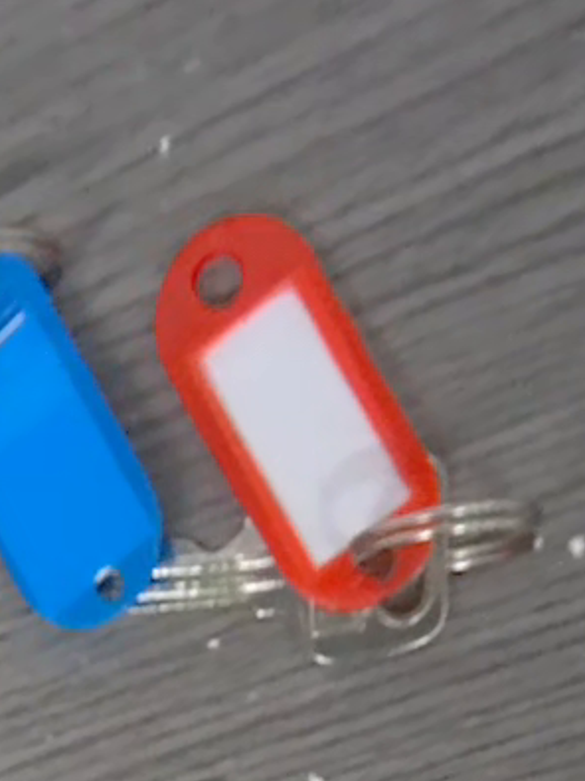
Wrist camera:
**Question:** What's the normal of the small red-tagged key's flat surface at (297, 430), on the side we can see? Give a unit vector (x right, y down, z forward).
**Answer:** x=-0.09, y=-0.29, z=-0.95

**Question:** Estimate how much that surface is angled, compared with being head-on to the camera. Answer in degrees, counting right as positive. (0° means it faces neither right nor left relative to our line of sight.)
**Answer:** -5

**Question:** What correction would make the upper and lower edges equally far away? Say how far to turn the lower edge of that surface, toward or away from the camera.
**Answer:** turn it 15 deg away from the camera

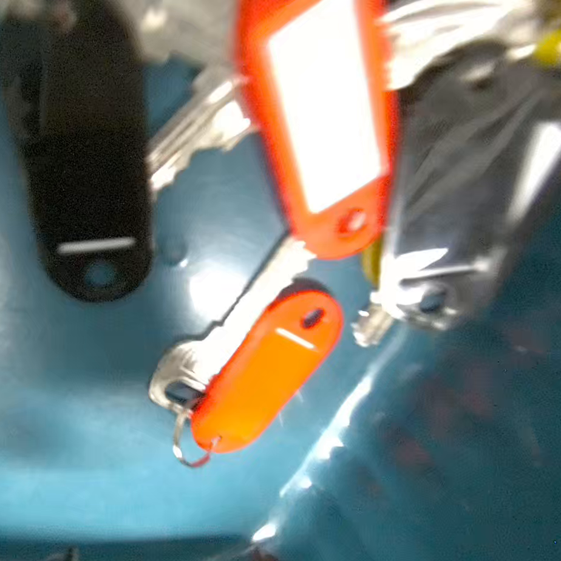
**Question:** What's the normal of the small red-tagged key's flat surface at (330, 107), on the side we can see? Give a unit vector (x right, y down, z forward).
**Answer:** x=0.39, y=0.44, z=-0.81

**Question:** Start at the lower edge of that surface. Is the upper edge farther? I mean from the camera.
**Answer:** no

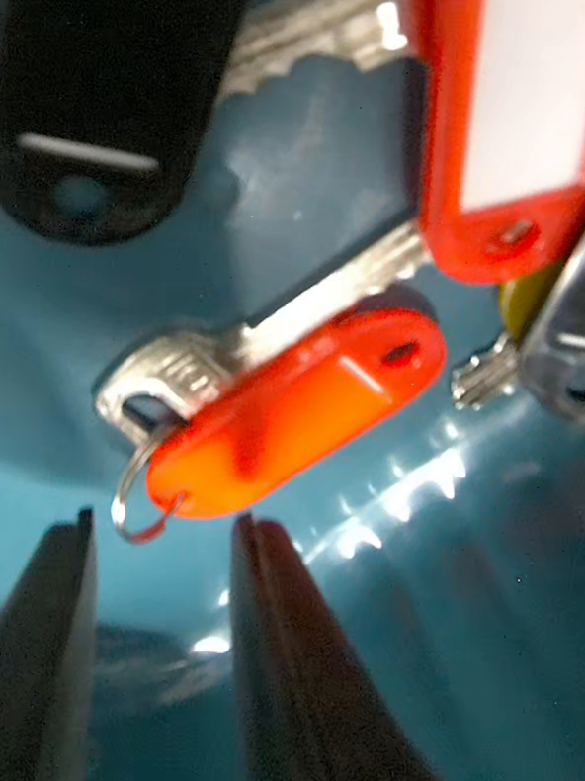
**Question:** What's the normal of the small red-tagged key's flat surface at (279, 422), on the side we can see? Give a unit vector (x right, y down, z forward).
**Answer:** x=0.26, y=0.69, z=-0.67

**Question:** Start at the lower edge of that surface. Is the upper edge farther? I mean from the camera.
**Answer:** no

